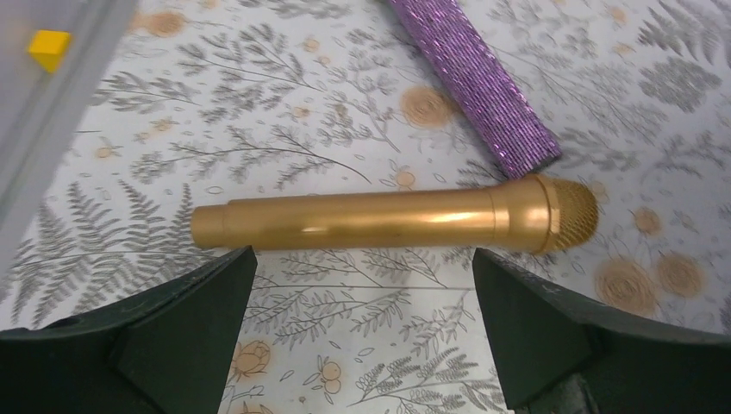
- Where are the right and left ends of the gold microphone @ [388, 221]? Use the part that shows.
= [598, 214] and [190, 227]
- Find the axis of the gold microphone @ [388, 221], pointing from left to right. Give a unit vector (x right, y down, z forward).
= x=1.00, y=-0.03, z=-0.01
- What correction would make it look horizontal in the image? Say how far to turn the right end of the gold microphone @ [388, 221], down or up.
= Turn it 2 degrees down
